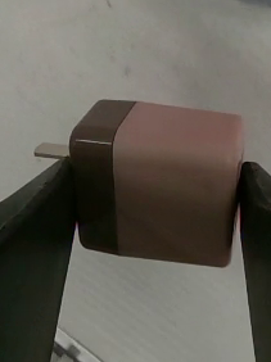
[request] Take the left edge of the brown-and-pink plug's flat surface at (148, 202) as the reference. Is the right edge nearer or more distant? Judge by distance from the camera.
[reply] Nearer
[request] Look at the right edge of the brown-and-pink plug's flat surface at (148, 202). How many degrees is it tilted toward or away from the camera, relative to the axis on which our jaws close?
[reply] 11° toward
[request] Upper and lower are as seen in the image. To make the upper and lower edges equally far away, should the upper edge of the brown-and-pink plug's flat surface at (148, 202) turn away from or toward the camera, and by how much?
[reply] Turn it 36° away from the camera
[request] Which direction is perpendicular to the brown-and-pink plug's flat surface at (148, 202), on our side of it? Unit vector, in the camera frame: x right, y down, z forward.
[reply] (-0.27, 0.53, -0.80)
